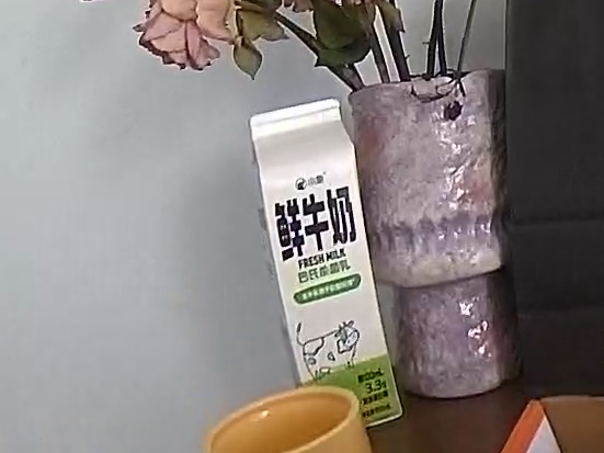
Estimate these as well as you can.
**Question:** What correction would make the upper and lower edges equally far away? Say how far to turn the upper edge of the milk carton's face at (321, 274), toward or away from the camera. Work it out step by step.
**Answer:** Normal (right, down, forward): (0.15, 0.08, -0.99)
Result: Turn it away from the camera by 8 degrees.

